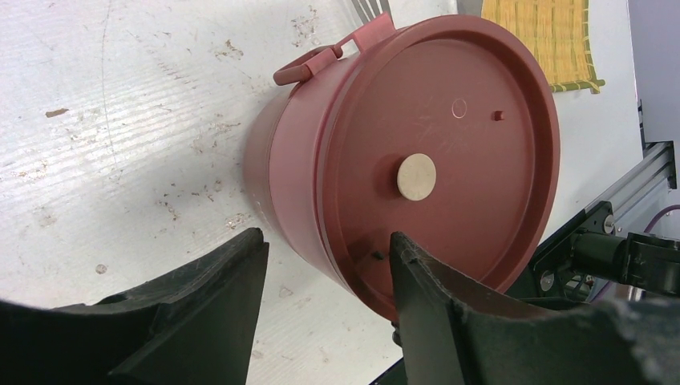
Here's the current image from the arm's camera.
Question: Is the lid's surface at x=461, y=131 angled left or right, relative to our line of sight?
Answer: right

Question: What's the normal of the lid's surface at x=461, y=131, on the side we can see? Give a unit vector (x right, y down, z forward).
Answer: (0.48, 0.15, -0.87)

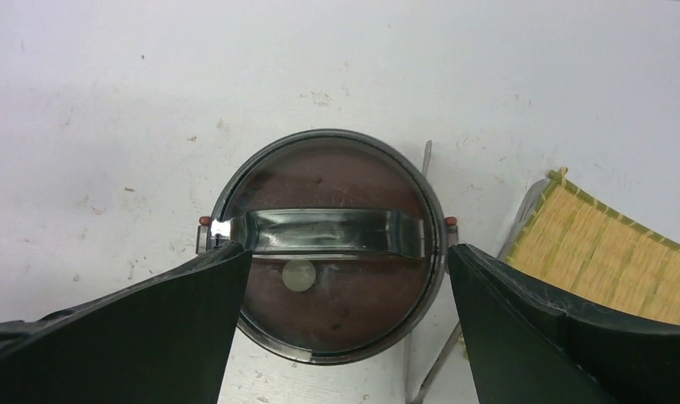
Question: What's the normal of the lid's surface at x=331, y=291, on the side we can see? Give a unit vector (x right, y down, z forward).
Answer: (-0.09, -0.10, -0.99)

